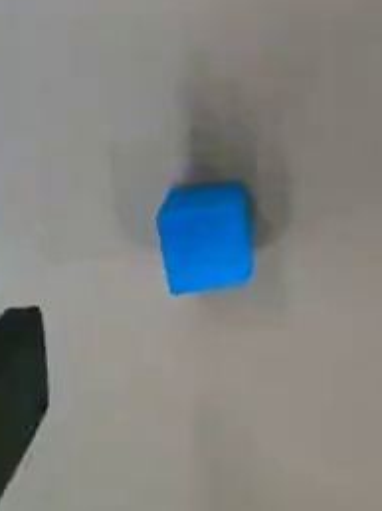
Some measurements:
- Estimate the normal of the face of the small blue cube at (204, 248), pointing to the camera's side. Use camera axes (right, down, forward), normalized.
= [-0.06, 0.28, -0.96]
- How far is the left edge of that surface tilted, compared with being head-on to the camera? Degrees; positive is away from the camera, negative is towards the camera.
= 3
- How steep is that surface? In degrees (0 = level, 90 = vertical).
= 5°.
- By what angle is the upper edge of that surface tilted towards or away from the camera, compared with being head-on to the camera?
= Towards the camera by 16°.
